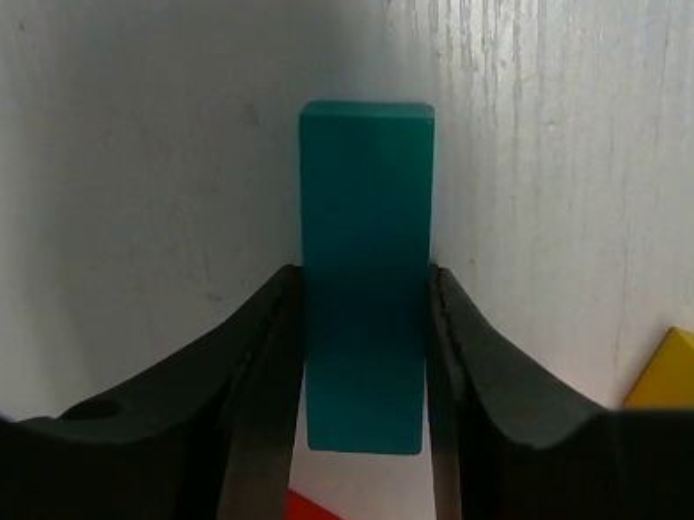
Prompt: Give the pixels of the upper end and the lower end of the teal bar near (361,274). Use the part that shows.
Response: (362,102) and (359,454)

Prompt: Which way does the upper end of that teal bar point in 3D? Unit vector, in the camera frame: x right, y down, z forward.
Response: x=0.00, y=-0.92, z=-0.40

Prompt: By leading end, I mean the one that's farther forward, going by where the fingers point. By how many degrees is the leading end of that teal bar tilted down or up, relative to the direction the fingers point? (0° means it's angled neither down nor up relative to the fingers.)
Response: 58 deg up

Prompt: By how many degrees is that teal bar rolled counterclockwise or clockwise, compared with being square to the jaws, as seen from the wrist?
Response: 1 deg clockwise

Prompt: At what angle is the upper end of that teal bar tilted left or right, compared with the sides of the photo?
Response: 0 deg

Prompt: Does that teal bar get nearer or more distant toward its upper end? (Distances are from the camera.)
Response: Nearer

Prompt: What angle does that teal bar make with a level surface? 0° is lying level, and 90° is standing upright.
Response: 1 deg

